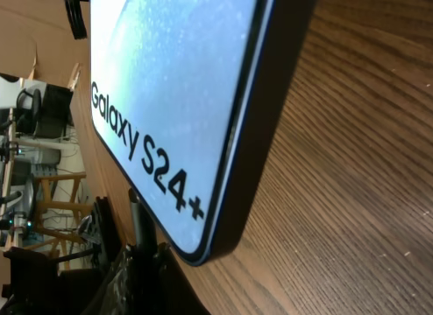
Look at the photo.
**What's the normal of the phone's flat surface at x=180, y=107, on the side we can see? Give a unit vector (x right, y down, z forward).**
[-0.77, 0.10, -0.63]

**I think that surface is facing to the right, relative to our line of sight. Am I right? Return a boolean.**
False

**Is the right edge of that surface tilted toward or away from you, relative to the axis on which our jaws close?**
Toward

